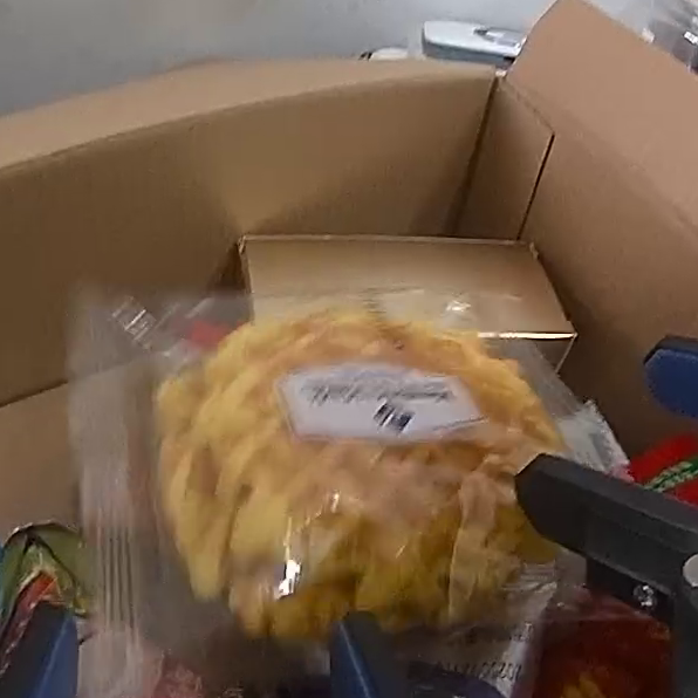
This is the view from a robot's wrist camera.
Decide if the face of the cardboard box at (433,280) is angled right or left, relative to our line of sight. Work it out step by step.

Normal (right, down, forward): (0.15, -0.67, -0.73)
Result: right

